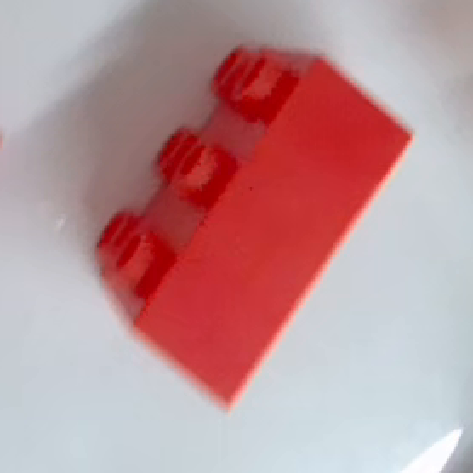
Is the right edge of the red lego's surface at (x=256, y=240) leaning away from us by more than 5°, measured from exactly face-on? yes
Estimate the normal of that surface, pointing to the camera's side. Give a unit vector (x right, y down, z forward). [0.25, 0.17, -0.95]
